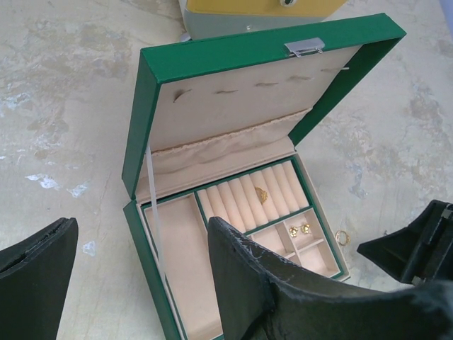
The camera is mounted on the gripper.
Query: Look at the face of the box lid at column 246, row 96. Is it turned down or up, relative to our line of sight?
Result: down
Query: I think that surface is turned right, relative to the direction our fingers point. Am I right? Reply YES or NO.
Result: YES
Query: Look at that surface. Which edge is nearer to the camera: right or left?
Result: the left edge
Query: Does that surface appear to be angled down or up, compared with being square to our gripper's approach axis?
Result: down
